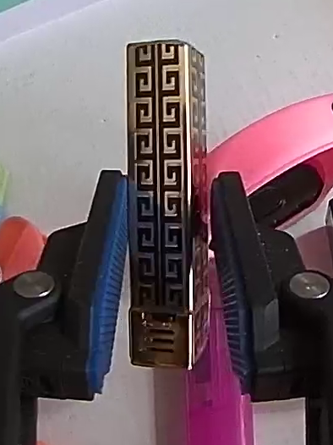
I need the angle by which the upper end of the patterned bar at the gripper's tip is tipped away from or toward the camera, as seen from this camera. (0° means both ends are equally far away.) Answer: 2° toward.
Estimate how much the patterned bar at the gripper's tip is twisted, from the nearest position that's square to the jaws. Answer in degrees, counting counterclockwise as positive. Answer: 0
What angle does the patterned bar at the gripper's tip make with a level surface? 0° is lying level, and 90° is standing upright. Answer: 25°.
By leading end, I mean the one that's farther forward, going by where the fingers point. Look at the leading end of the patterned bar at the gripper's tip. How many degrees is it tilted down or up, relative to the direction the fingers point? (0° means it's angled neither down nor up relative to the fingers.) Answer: 60° up.
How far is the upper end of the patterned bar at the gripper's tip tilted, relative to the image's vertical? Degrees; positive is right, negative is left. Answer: 0
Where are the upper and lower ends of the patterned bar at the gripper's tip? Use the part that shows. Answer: [167, 41] and [169, 368]
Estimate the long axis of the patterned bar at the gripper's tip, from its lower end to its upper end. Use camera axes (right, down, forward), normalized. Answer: [-0.01, -1.00, -0.07]
